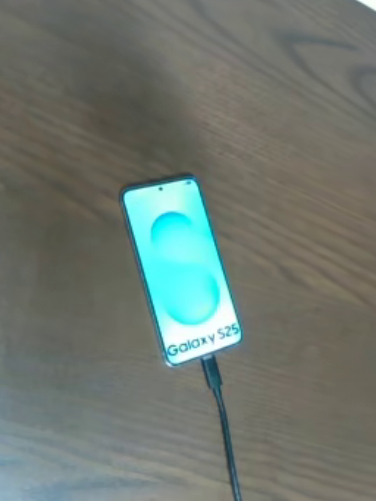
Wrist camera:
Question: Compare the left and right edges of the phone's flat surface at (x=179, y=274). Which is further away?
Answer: The right edge

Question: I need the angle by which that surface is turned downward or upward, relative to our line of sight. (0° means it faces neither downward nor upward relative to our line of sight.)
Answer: 8 deg upward

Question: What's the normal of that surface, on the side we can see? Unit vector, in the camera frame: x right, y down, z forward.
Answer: x=0.31, y=-0.17, z=-0.93

